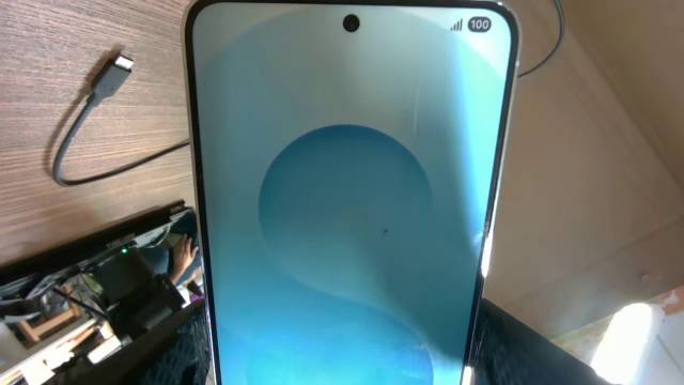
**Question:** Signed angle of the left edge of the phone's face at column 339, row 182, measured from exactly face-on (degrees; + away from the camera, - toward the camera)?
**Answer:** 3

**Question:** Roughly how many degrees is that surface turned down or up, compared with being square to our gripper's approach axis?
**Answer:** 9° up

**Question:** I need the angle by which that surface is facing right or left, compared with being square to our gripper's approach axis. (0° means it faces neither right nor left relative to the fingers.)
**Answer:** 2° left

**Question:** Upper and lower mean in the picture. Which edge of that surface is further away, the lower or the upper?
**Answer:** The lower edge

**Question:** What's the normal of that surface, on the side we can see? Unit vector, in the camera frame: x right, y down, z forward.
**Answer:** (-0.04, 0.28, -0.96)

